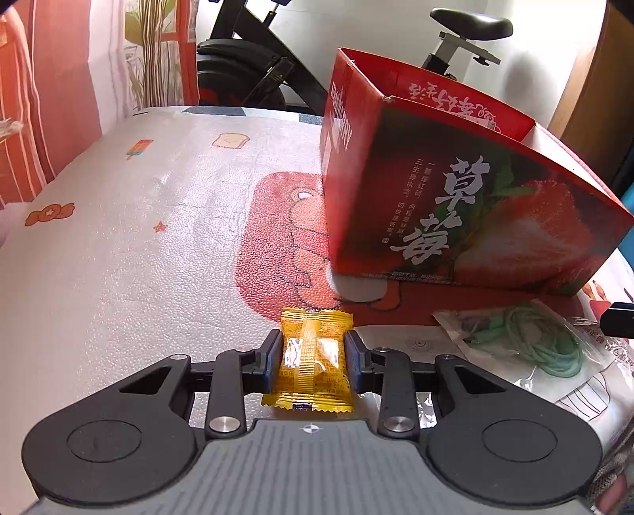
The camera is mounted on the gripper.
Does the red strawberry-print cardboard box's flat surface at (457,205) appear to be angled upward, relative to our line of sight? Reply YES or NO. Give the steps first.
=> Normal (right, down, forward): [0.01, 0.73, -0.69]
Result: NO
